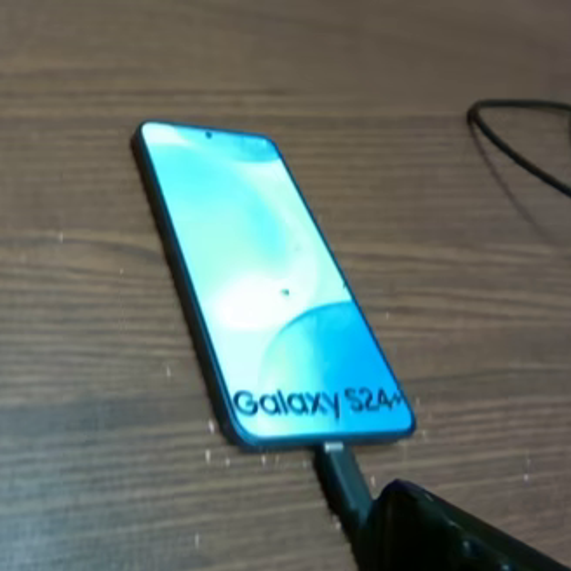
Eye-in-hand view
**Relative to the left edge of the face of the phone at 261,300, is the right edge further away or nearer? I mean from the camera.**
Further away

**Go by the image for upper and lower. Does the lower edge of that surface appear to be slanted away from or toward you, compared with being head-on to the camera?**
Toward me

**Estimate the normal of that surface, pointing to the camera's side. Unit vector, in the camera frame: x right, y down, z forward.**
(0.50, -0.59, -0.63)

